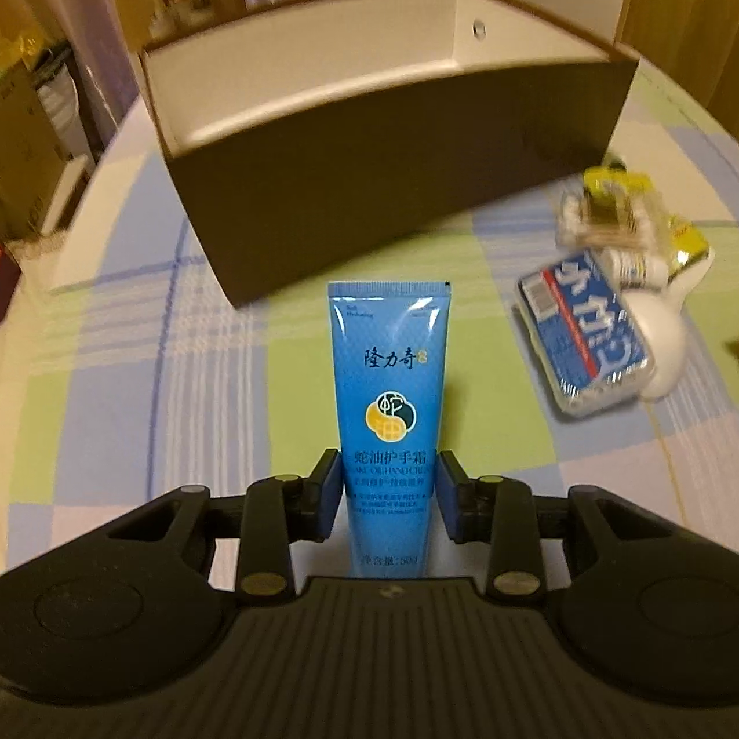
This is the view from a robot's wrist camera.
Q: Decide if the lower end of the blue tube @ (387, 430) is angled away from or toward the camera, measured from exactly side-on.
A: away
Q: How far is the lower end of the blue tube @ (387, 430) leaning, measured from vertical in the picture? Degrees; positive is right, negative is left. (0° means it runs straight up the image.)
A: 1
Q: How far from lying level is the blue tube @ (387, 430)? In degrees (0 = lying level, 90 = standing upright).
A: 43 degrees
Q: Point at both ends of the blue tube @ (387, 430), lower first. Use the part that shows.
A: (391, 578) and (384, 280)
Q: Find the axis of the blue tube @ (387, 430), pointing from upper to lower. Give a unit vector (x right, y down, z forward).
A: (0.03, 0.96, 0.27)
